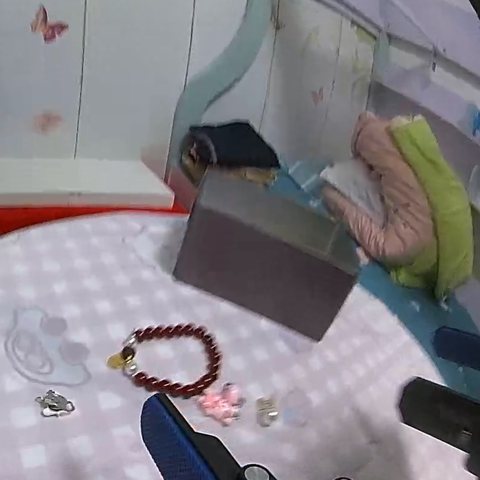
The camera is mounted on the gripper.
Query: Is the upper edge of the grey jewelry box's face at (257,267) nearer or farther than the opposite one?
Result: Nearer
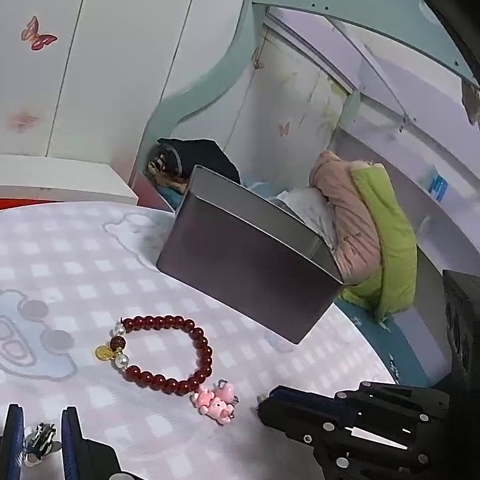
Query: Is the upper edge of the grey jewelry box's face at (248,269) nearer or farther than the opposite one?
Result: Nearer
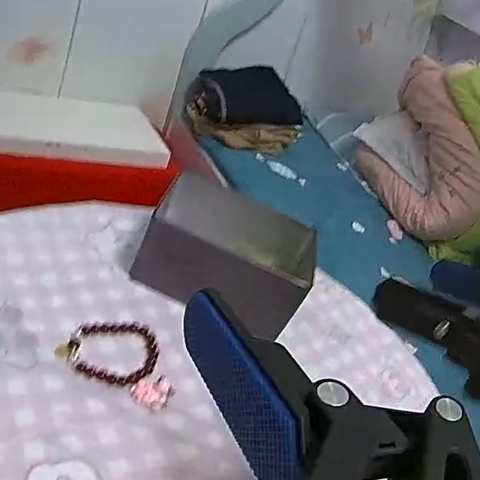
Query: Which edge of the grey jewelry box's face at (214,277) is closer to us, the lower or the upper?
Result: Upper
